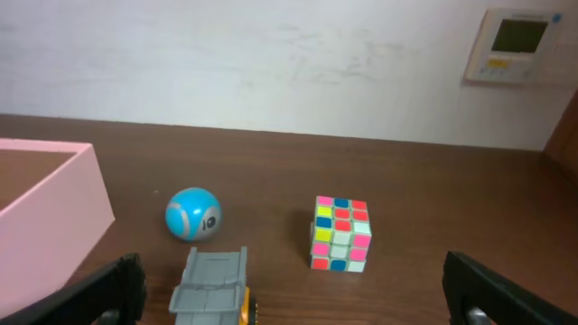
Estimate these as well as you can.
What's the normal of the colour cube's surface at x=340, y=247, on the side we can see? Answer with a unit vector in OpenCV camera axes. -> x=-0.08, y=0.51, z=-0.86
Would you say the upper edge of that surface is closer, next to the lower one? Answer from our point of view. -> Yes
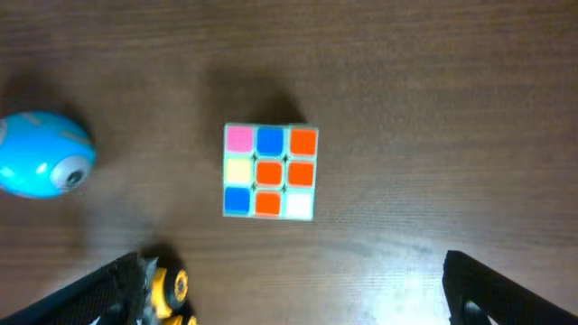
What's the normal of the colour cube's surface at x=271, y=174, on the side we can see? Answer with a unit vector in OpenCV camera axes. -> x=-0.01, y=0.15, z=-0.99
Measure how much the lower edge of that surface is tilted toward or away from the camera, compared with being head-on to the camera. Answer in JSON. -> {"direction": "away", "degrees": 11}
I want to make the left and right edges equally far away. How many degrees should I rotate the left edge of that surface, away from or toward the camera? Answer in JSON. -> {"turn": "toward", "degrees": 4}
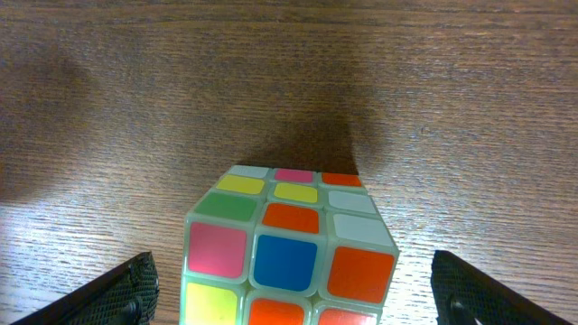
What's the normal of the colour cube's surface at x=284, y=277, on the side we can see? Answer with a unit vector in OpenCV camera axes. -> x=-0.07, y=0.24, z=-0.97
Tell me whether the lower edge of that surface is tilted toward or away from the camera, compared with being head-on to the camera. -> Away
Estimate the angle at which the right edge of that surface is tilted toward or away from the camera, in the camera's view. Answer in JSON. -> {"direction": "toward", "degrees": 6}
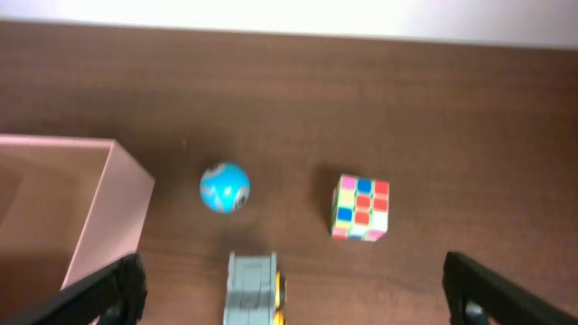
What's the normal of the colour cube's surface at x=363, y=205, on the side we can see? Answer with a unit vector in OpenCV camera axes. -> x=0.01, y=-0.45, z=-0.89
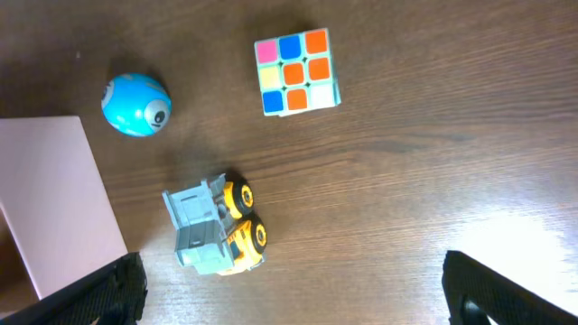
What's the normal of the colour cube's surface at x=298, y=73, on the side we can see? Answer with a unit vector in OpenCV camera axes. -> x=-0.21, y=0.19, z=-0.96
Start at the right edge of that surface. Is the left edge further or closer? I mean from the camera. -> Further
